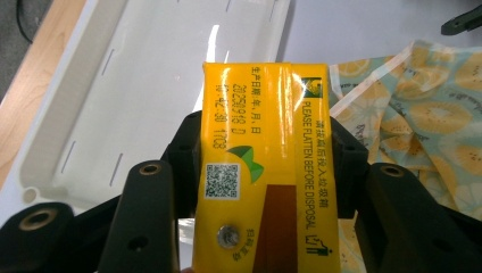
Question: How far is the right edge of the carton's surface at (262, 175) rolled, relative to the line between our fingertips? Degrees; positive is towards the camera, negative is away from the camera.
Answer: 0

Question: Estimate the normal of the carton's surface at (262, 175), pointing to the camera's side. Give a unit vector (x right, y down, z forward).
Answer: (0.00, -0.27, -0.96)

